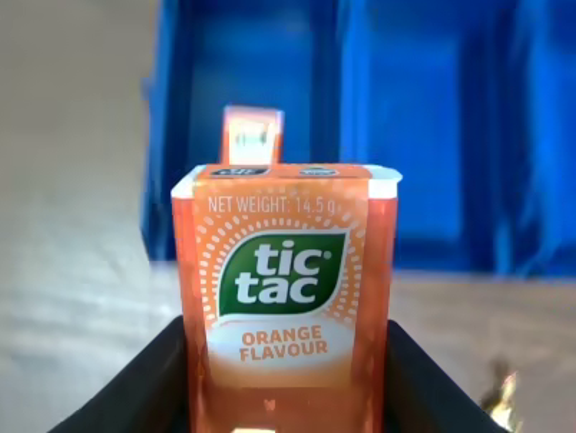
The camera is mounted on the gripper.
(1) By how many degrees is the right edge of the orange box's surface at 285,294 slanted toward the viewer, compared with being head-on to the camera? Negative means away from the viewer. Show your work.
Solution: Normal (right, down, forward): x=0.02, y=0.22, z=-0.98
Result: -1
